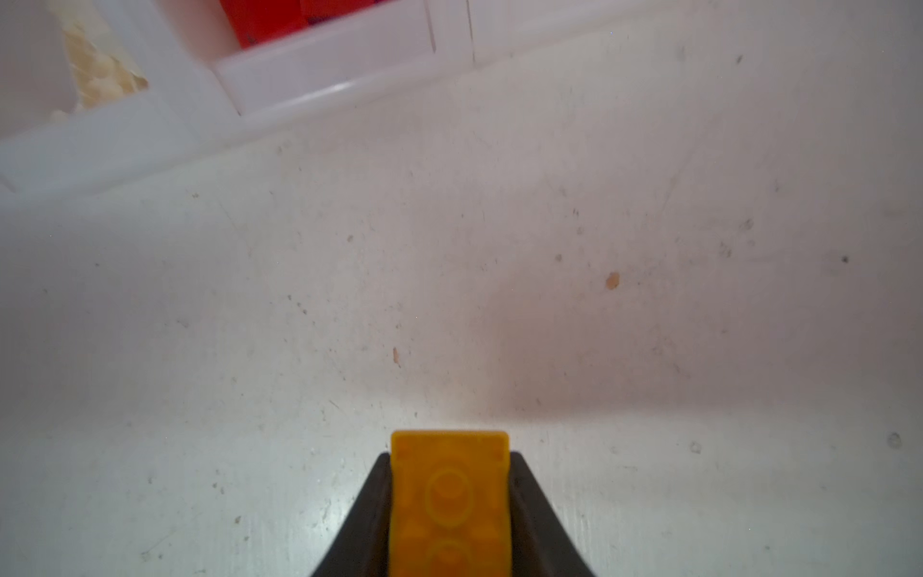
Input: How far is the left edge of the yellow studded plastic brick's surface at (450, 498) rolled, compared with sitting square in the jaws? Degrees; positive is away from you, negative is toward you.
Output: -2
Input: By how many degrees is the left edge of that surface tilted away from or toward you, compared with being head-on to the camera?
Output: Toward by 4°.
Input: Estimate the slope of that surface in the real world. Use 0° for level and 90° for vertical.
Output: 16°.
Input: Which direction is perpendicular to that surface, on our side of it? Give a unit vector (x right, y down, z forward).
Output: [0.11, -0.30, -0.95]
